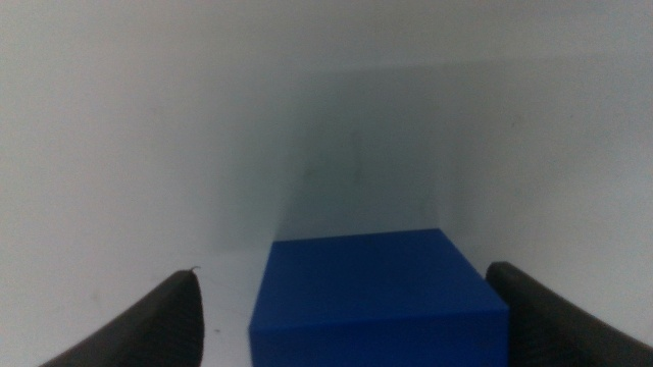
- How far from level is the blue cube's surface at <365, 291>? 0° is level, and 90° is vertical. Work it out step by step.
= Normal (right, down, forward): (-0.05, -0.97, -0.24)
Up: (0.03, 0.19, -0.98)
Result: 87°
